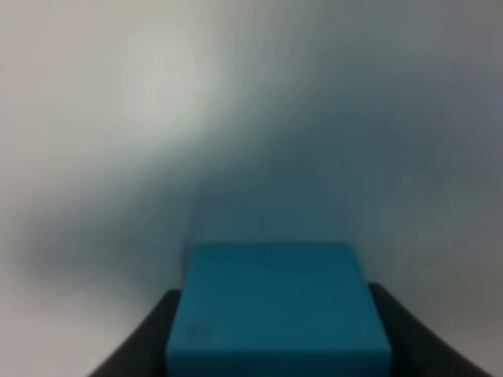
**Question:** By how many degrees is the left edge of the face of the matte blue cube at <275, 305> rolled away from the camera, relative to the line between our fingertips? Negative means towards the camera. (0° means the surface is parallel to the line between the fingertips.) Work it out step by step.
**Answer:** Normal (right, down, forward): x=-0.01, y=-0.90, z=-0.45
Line between the fingertips: x=1.00, y=-0.01, z=0.00
Result: 0

